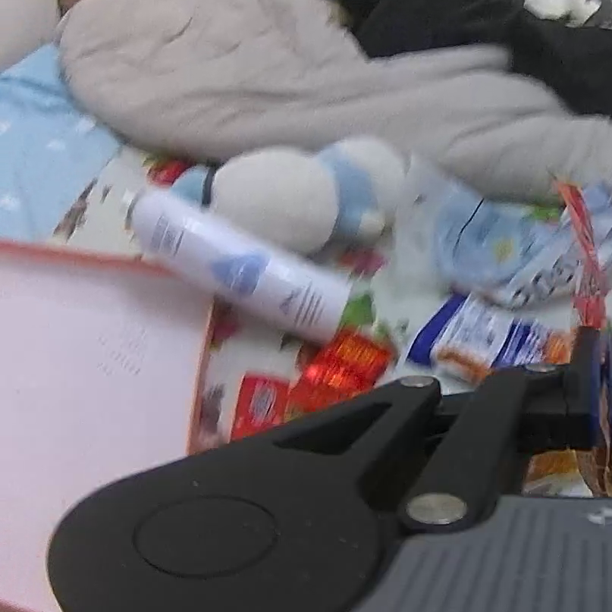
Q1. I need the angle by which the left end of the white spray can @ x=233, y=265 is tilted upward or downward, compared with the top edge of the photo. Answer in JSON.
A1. {"direction": "up", "degrees": 29}

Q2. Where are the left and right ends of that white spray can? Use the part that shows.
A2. x=128, y=201 and x=343, y=322

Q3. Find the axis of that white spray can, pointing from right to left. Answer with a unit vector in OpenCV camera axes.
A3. [-0.91, -0.42, 0.02]

